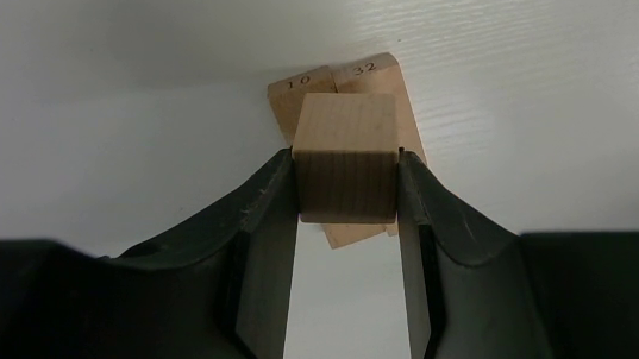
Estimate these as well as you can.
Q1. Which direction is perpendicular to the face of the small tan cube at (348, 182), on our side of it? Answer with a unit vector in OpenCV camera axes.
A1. [-0.13, 0.53, -0.84]

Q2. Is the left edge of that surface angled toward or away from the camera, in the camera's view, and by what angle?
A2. Away from the camera by 5°.

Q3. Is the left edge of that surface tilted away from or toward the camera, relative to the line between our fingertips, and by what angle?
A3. Away from the camera by 3°.

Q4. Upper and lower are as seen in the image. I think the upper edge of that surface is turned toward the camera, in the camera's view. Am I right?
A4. Yes.

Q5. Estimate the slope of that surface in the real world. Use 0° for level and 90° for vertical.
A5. 12°.

